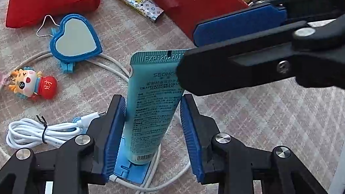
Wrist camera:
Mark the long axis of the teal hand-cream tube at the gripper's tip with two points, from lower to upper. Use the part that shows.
<136, 164> and <165, 45>
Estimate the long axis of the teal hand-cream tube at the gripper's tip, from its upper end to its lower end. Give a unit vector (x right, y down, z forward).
[-0.24, 0.79, 0.57]
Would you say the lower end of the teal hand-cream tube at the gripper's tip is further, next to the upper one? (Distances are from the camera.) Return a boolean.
True
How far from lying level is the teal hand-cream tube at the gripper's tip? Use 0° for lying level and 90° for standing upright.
57°.
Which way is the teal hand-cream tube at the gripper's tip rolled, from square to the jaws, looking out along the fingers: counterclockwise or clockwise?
Clockwise.
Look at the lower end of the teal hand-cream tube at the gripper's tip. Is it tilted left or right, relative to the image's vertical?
Left.
